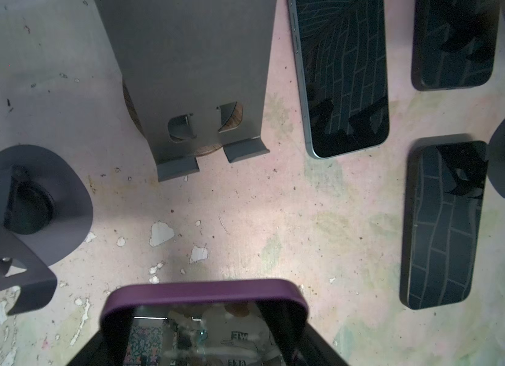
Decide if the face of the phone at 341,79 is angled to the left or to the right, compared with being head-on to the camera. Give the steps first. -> Normal (right, down, forward): x=0.33, y=0.04, z=-0.94
Result: To the right.
